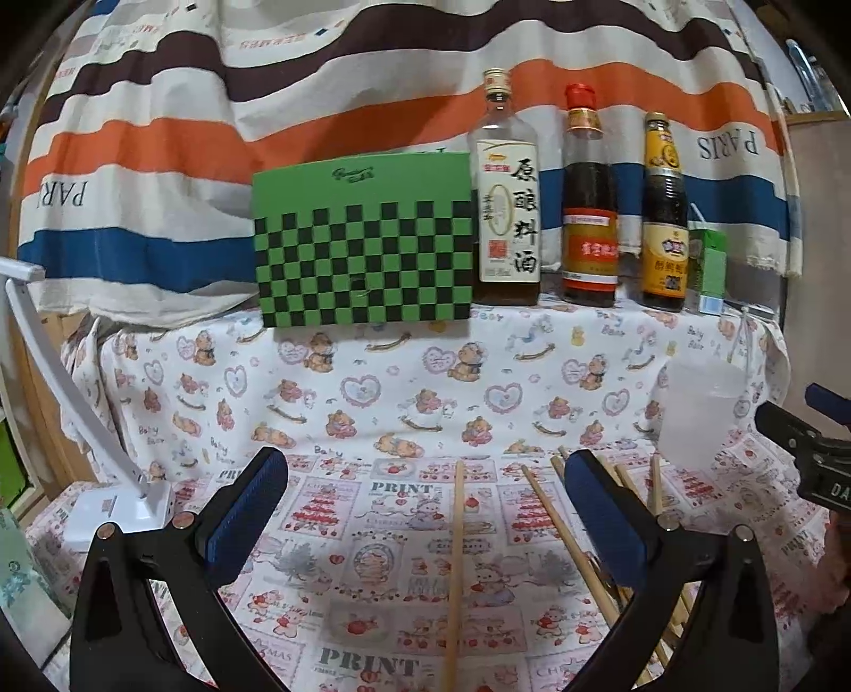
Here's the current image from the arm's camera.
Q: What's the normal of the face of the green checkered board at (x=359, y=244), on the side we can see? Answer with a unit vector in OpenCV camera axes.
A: (0.03, 0.32, -0.95)
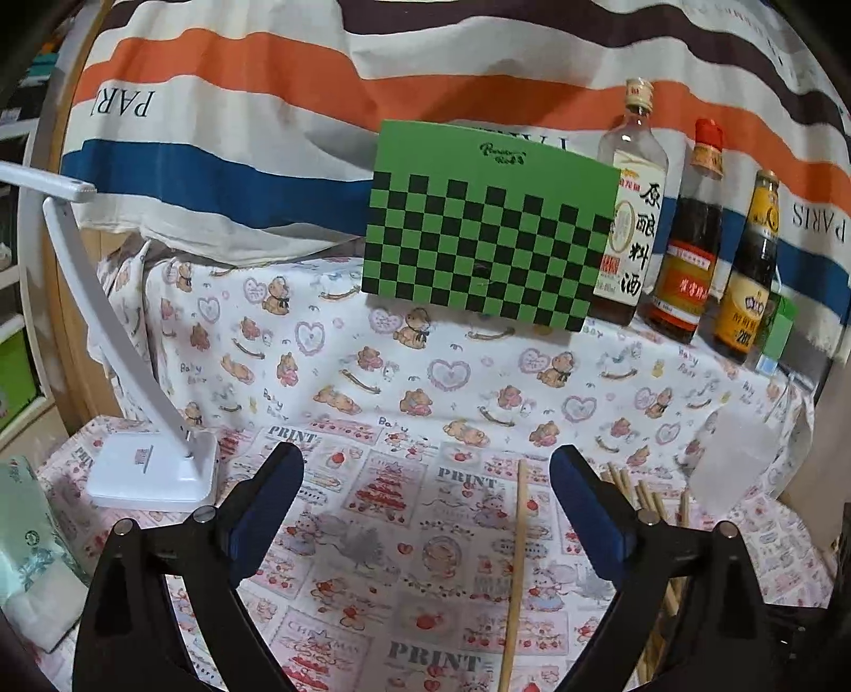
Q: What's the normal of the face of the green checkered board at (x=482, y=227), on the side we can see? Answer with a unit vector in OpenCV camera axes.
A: (-0.12, 0.44, -0.89)
